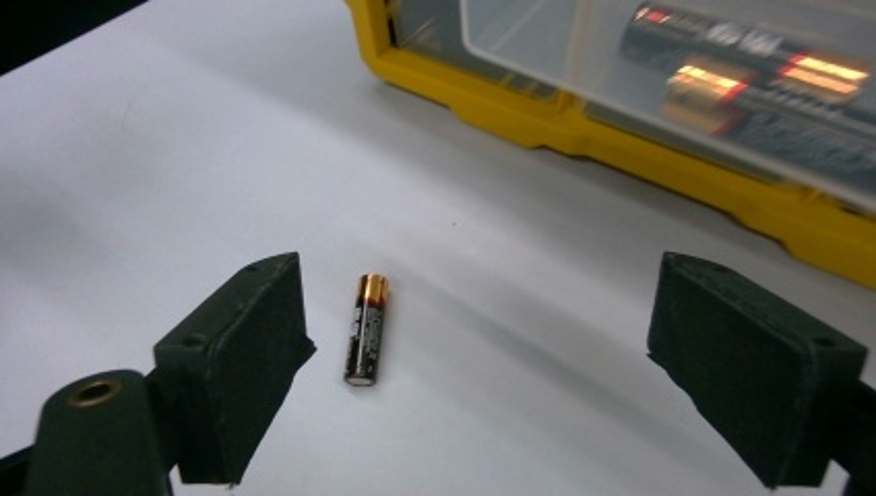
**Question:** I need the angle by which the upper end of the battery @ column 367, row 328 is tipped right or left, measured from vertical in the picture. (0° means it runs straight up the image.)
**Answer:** 8 degrees right

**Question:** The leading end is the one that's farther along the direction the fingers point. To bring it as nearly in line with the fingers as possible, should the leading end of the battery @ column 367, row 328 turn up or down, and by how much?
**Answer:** Turn it 38 degrees down

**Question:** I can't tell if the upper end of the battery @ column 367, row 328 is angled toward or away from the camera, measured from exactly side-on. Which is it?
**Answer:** Away from the camera

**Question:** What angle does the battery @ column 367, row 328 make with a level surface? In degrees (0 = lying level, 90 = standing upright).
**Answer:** 0 degrees

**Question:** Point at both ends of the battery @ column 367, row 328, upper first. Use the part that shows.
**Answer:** column 375, row 273 and column 359, row 385

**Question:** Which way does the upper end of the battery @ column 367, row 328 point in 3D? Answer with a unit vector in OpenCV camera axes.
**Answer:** x=0.05, y=-0.83, z=0.56

